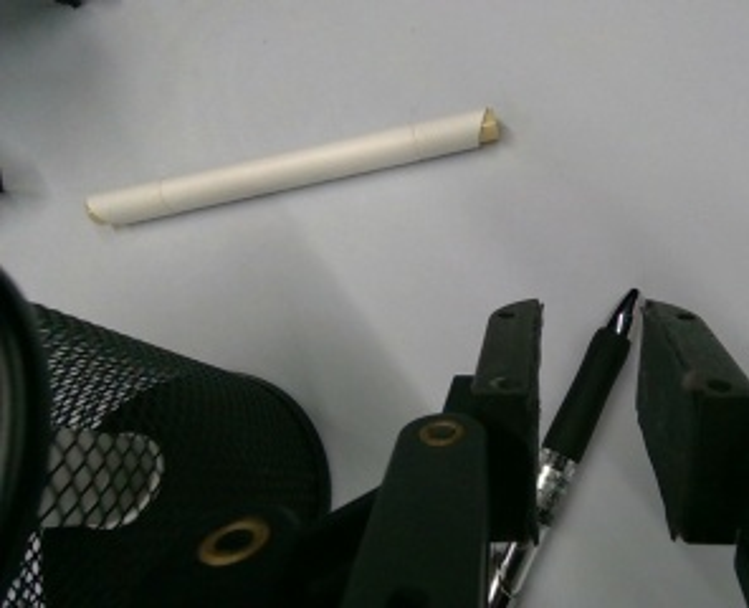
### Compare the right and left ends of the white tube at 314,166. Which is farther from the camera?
the left end

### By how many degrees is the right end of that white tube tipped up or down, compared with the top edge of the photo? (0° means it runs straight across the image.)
12° up

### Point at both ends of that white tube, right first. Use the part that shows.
497,126 and 89,215

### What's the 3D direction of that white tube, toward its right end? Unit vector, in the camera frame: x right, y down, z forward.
(0.94, -0.21, -0.28)

